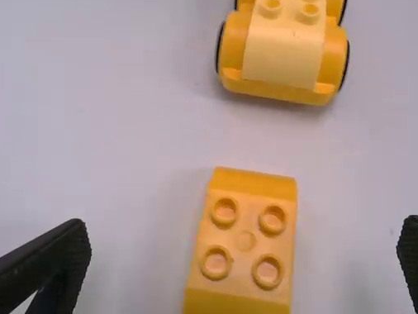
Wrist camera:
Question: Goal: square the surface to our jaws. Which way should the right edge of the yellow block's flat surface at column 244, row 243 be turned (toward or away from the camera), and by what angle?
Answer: turn it 3 degrees toward the camera

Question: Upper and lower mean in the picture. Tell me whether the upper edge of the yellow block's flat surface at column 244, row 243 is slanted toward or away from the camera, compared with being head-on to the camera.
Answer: away from the camera

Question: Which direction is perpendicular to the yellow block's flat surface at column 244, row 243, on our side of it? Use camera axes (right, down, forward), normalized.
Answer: (-0.05, -0.41, -0.91)

